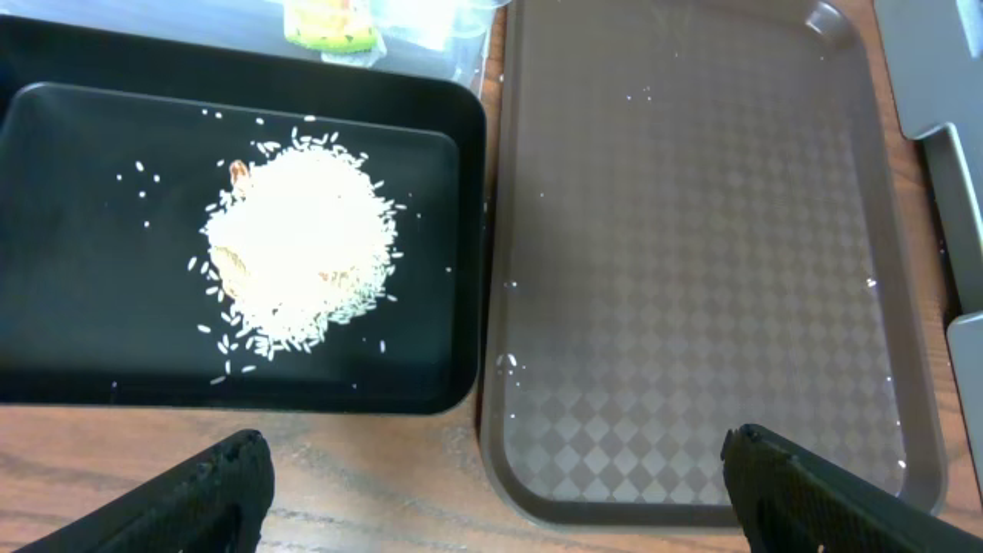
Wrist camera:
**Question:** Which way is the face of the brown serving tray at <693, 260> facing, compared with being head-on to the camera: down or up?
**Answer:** up

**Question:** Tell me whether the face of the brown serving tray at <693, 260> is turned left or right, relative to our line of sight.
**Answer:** right

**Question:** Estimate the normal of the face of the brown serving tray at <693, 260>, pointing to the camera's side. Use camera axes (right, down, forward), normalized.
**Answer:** [0.19, -0.27, -0.94]

